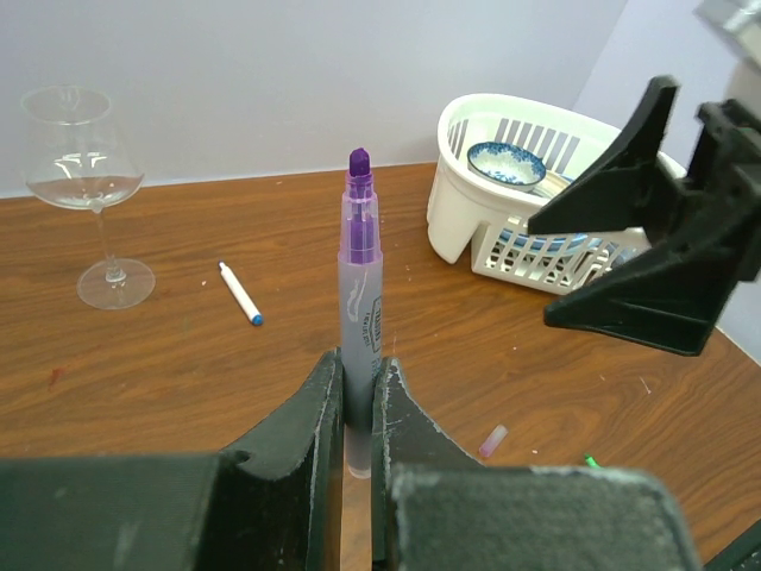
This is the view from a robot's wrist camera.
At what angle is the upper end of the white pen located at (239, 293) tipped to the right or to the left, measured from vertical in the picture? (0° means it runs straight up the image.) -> 33° left
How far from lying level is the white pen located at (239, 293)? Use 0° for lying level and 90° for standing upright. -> 1°
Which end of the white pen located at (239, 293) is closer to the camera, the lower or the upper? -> Lower
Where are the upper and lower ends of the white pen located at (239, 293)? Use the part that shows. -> (219, 261) and (259, 325)
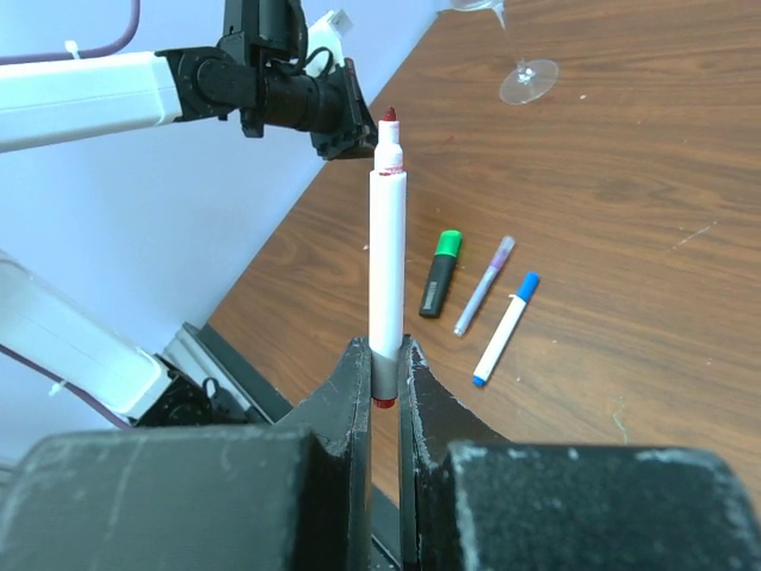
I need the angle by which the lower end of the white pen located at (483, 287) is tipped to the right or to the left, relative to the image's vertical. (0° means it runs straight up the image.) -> 29° left
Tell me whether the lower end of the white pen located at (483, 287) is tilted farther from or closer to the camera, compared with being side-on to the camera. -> Closer
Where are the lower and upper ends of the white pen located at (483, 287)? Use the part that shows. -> (456, 335) and (511, 237)
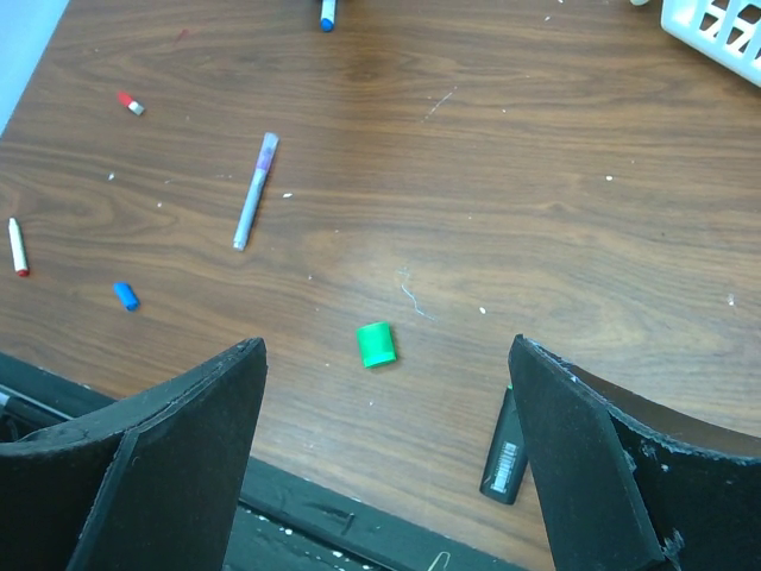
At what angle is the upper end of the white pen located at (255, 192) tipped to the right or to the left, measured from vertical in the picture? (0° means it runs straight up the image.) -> 17° right
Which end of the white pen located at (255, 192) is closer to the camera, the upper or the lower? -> Lower
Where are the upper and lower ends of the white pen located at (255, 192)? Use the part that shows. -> (273, 133) and (237, 249)
